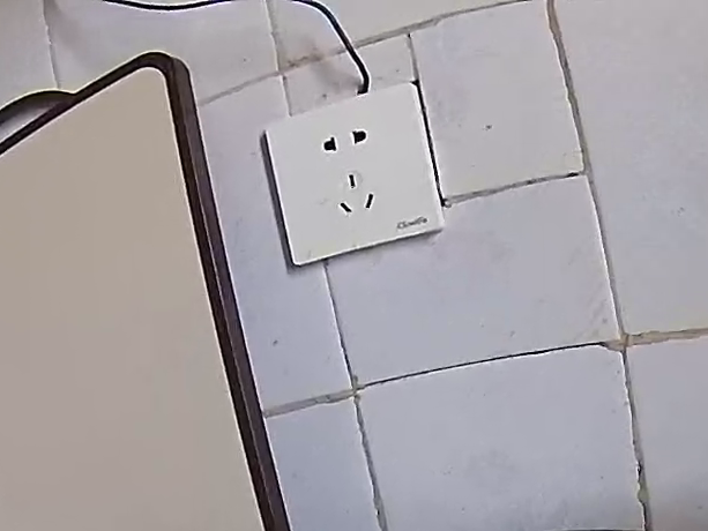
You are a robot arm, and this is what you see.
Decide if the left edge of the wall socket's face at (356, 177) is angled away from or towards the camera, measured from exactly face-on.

away

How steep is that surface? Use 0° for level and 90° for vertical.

89 degrees

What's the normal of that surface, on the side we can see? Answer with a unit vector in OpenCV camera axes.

x=-0.35, y=-0.03, z=-0.94

